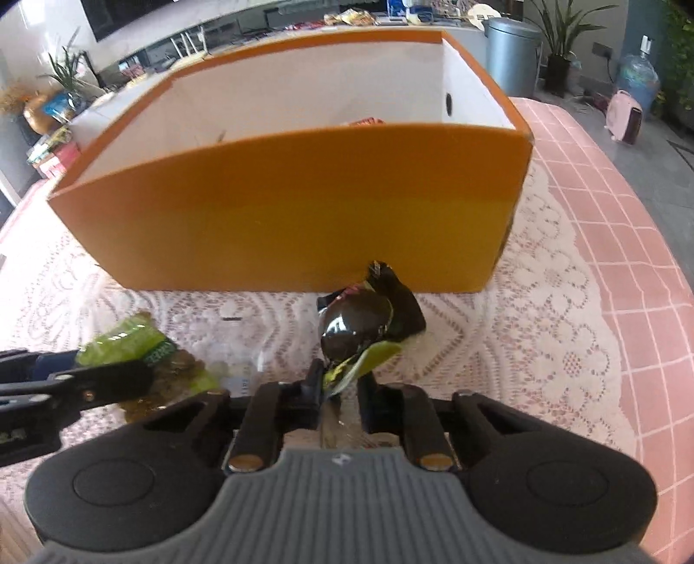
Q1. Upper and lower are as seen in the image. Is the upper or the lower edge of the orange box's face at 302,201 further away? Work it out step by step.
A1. Normal (right, down, forward): (-0.08, 0.82, -0.57)
Result: Lower.

